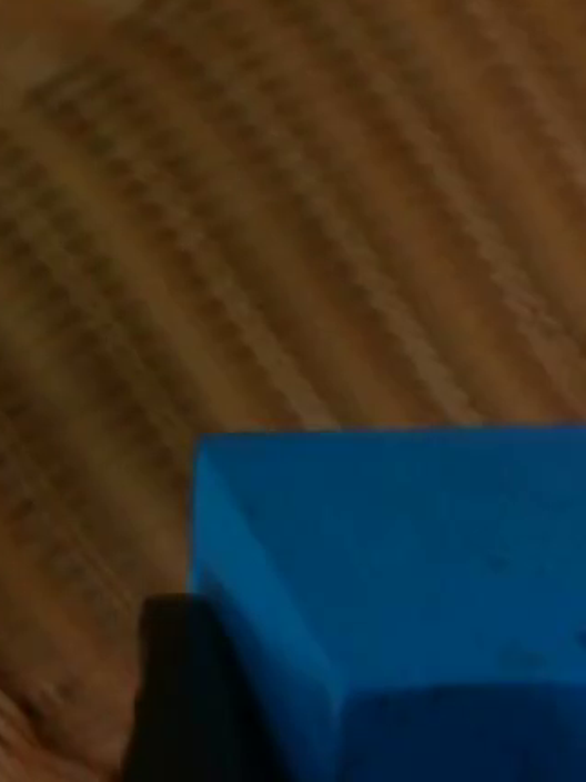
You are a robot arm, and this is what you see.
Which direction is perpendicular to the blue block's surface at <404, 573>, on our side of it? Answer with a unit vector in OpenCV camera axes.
[-0.02, -0.91, -0.41]
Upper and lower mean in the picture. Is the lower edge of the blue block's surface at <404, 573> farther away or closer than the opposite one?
closer
